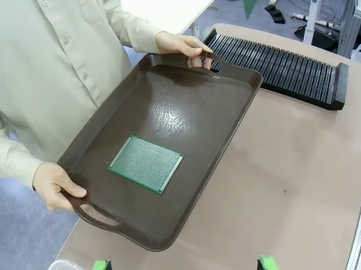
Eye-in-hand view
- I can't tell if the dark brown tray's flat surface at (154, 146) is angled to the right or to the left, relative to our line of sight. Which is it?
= Left
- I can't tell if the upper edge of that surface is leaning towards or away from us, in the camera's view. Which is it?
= Away
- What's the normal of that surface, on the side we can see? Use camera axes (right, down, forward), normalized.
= [-0.22, -0.55, -0.80]
